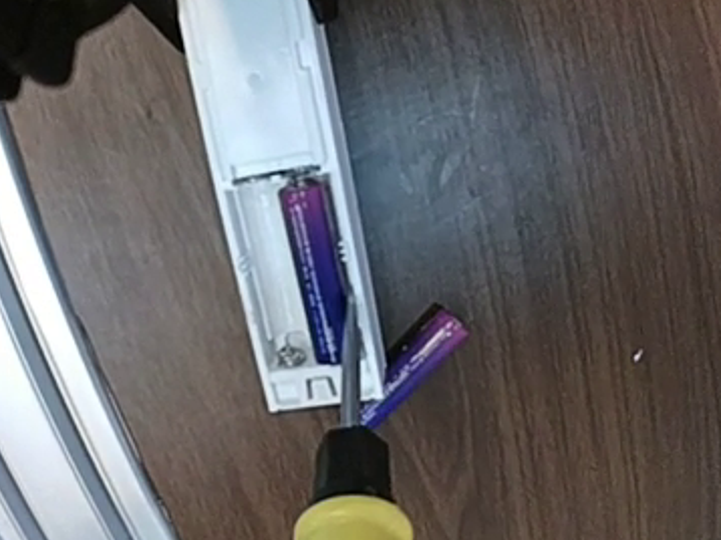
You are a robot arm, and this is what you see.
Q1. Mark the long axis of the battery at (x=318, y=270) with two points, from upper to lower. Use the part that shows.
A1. (x=302, y=177) and (x=334, y=364)

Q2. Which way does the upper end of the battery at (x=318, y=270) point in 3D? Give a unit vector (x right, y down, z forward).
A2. x=-0.15, y=-0.96, z=-0.25

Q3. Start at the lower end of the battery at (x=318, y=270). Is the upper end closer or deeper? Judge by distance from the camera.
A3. Closer

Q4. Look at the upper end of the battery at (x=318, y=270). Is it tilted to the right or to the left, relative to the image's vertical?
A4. Left

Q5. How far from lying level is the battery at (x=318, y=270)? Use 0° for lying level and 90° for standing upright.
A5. 0 deg

